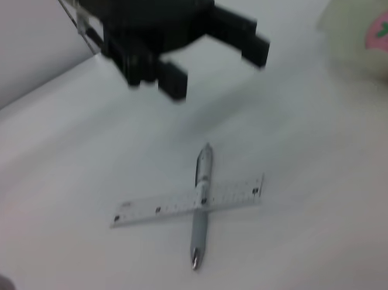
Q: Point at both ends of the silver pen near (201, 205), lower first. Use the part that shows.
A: (196, 270) and (206, 144)
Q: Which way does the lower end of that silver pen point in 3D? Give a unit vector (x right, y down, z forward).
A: x=-0.07, y=0.69, z=-0.72
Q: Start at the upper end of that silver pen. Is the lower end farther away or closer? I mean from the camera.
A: Closer.
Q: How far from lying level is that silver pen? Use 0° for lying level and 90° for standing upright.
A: 3 deg.
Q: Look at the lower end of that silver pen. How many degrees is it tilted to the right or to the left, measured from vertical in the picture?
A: To the left by 4 deg.
